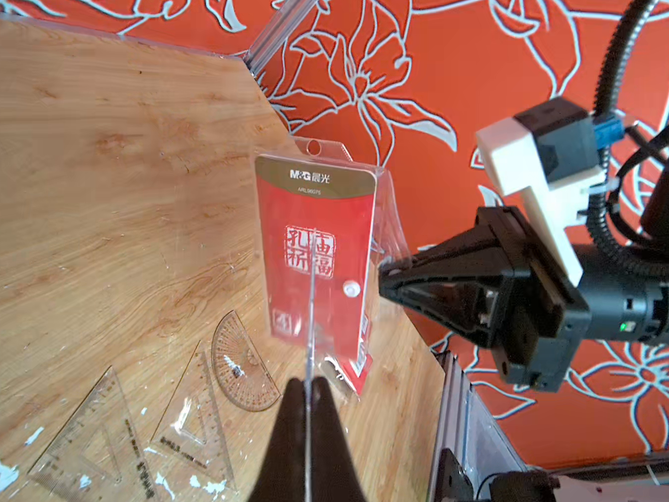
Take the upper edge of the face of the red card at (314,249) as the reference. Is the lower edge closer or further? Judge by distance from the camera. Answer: further
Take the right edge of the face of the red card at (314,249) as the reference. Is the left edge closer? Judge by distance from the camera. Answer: no
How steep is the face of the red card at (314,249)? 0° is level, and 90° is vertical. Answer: 86 degrees
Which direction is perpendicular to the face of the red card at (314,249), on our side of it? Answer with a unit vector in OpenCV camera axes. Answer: x=-0.23, y=0.46, z=-0.86
